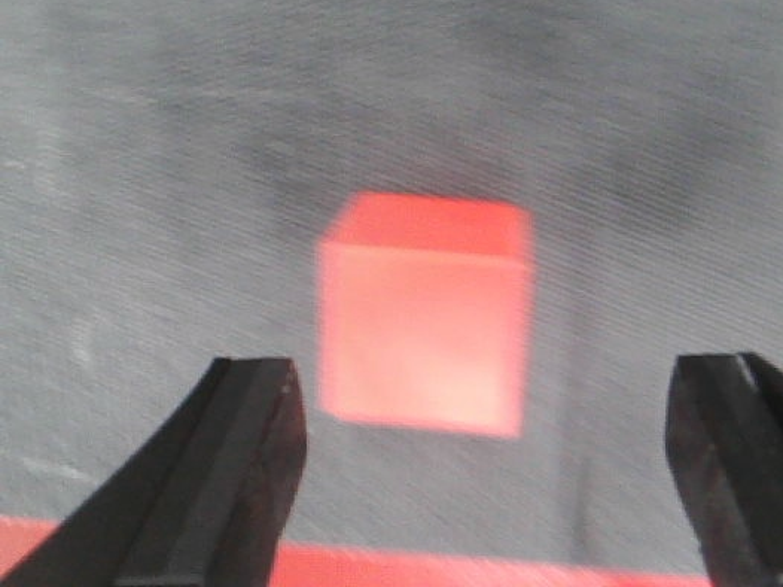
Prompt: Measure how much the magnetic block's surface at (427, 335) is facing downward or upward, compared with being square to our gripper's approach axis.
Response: 7 degrees upward.

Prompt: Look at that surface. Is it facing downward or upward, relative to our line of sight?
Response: Downward.

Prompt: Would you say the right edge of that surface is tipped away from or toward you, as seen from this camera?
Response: Toward me.

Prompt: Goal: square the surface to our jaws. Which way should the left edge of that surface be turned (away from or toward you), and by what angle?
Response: Turn it 6 degrees toward me.

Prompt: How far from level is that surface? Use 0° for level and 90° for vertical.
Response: 3 degrees.

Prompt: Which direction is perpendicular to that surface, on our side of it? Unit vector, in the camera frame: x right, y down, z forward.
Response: (-0.19, 0.36, -0.91)

